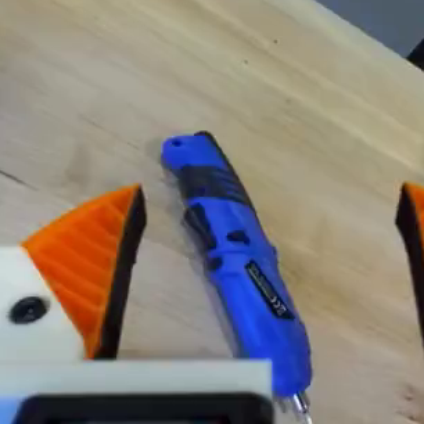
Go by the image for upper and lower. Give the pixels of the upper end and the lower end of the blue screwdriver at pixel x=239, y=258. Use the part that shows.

x=184, y=131 and x=299, y=395

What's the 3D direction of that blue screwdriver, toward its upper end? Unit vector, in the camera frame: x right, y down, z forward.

x=-0.39, y=-0.89, z=0.24

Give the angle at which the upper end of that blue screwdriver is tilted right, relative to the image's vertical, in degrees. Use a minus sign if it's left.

-24

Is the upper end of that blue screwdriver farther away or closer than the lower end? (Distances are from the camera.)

Farther away.

